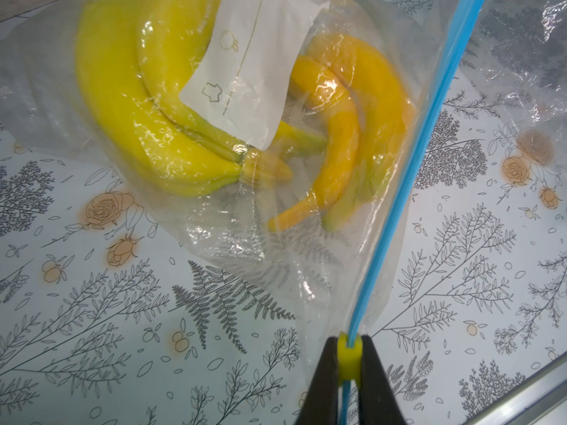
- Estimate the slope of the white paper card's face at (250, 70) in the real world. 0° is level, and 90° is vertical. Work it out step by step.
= Normal (right, down, forward): [0.07, 0.22, -0.97]
Up: [-0.15, -0.34, -0.93]
Result: 35°
